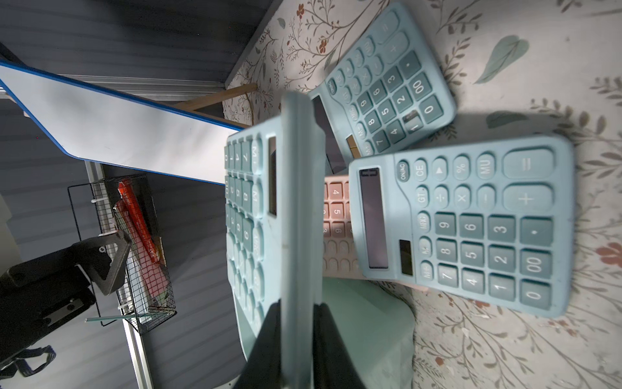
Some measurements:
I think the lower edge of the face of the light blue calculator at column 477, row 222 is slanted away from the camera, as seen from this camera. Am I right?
Yep
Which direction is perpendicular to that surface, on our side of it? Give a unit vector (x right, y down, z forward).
[-0.61, 0.26, -0.75]
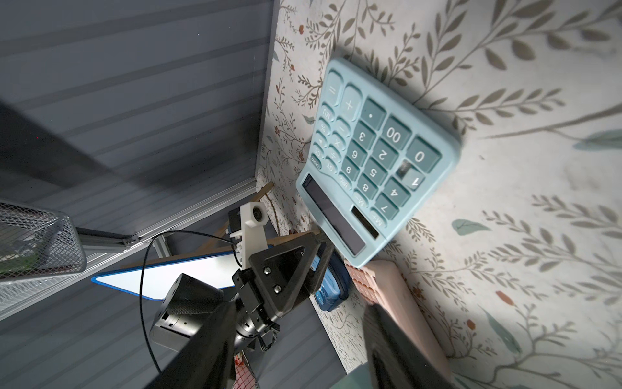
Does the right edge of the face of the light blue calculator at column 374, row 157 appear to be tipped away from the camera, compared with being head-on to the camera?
Nope
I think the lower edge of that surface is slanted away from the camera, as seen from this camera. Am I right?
Yep
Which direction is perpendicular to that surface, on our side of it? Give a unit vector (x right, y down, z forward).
[-0.79, 0.39, -0.47]
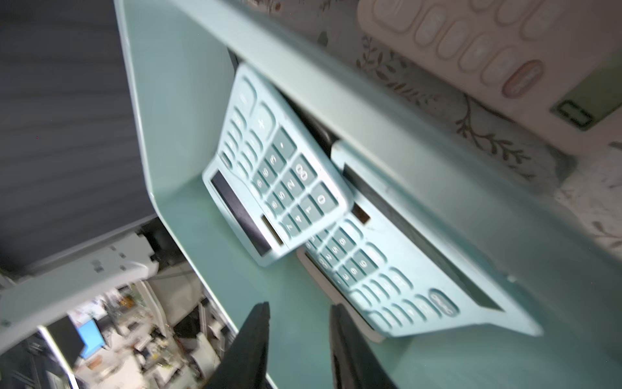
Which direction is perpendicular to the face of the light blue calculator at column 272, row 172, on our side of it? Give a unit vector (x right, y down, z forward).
[-0.61, 0.42, -0.67]
